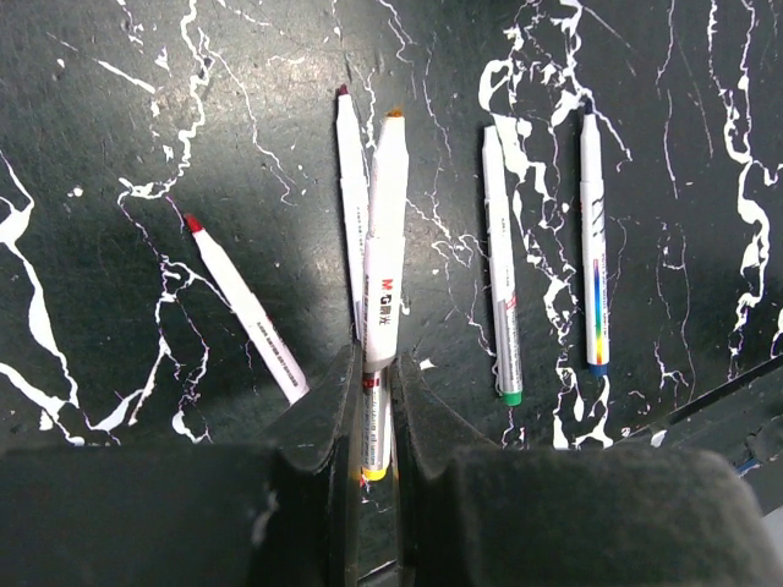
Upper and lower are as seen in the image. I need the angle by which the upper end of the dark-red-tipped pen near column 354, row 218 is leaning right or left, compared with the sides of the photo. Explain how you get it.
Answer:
Ends: upper column 346, row 86; lower column 361, row 340
Result: left by 3°
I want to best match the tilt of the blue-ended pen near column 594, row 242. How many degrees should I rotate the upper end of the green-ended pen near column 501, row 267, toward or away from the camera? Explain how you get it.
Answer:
Ends: upper column 490, row 126; lower column 512, row 405
Axis, lower to upper (right, down, forward): (-0.14, -0.95, -0.27)
Other ends: upper column 587, row 106; lower column 599, row 373
Other axis, lower to upper: (-0.16, -0.95, -0.27)
Result: 0°
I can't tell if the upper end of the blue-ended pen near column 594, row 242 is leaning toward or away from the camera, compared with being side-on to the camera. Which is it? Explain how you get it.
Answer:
Ends: upper column 587, row 106; lower column 599, row 373
Axis, lower to upper (right, down, forward): (-0.16, -0.95, -0.27)
Result: toward
